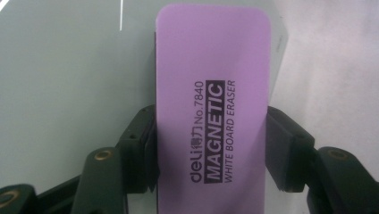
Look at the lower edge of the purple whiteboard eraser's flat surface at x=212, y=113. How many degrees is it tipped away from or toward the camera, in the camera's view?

away by 5 degrees

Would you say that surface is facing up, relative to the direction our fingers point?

yes

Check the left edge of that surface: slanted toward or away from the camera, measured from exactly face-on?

toward

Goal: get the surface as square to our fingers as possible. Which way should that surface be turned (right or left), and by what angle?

turn it left by 4 degrees

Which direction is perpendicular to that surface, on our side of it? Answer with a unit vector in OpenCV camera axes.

[0.07, 0.05, -1.00]

